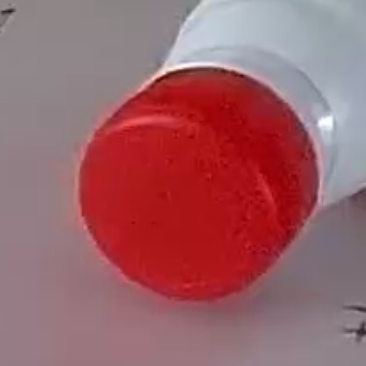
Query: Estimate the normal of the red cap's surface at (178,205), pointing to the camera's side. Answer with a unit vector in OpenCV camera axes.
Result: [-0.39, 0.40, -0.83]
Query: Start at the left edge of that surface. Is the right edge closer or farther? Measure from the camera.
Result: Closer.
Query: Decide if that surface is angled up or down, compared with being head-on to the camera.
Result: Down.
